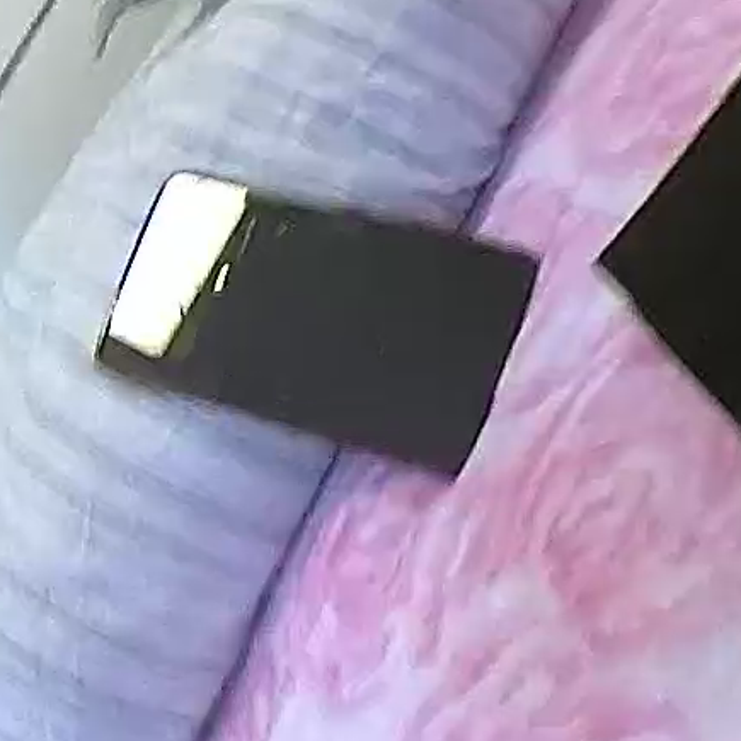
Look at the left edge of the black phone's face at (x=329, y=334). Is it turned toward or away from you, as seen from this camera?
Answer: Away from me.
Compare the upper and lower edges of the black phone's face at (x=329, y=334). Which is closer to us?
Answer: The lower edge.
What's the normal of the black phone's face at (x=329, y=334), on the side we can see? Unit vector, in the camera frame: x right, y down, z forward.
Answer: (-0.38, -0.30, -0.88)
